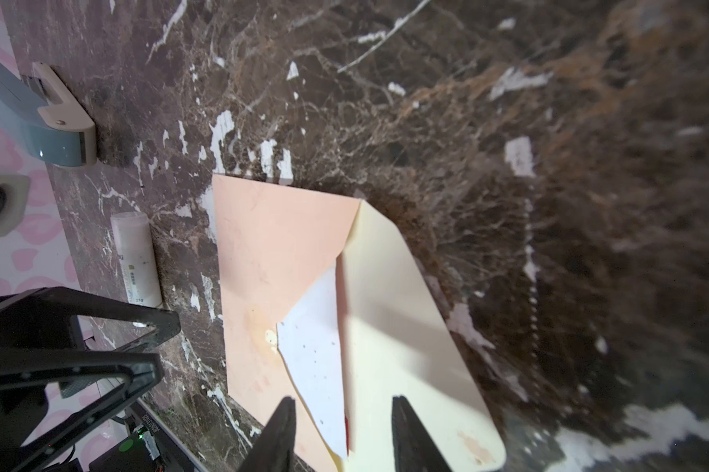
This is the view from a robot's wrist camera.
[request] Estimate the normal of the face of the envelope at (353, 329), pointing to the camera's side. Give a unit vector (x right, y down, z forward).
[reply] x=-0.51, y=0.22, z=-0.83
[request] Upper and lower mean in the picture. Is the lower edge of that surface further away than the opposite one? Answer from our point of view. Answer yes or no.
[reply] yes
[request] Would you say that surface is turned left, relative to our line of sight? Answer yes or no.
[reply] yes
